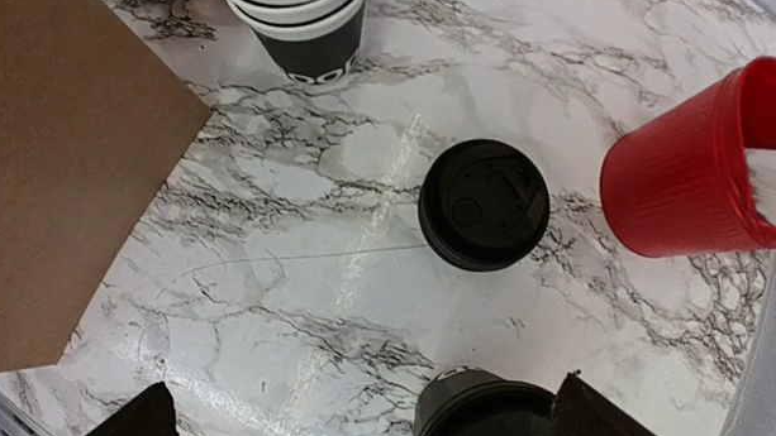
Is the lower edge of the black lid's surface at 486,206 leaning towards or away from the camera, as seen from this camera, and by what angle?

16 deg towards the camera

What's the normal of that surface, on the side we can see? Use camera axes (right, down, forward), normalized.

[-0.01, -0.24, -0.97]

